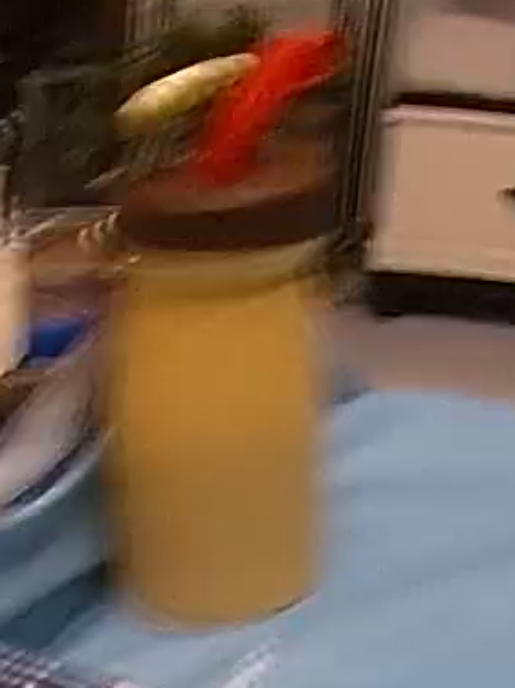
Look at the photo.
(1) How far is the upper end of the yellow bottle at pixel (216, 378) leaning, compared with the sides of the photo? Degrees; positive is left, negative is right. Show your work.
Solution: Ends: upper (241, 137); lower (208, 625)
Result: -4
